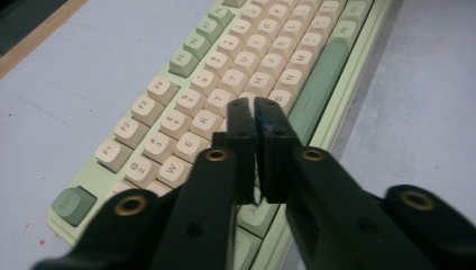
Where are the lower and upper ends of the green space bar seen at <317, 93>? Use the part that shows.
<294, 140> and <341, 41>
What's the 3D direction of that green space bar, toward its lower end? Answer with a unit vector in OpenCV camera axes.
x=-0.47, y=0.81, z=-0.35
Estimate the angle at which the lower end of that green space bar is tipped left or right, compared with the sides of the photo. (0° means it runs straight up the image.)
25 degrees left
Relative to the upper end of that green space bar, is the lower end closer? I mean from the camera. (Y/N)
Y
